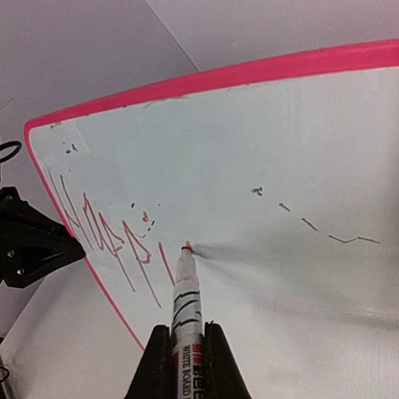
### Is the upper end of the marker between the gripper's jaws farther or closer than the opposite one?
Farther.

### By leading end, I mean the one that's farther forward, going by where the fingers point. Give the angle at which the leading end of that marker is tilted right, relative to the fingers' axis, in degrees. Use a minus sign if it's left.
0

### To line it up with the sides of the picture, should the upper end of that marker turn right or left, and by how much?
0°.

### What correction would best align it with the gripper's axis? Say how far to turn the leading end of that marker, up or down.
Turn it 17° up.

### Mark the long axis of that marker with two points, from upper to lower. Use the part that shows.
column 187, row 247 and column 187, row 398

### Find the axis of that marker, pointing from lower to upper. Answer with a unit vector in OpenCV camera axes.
x=-0.04, y=-0.26, z=0.96

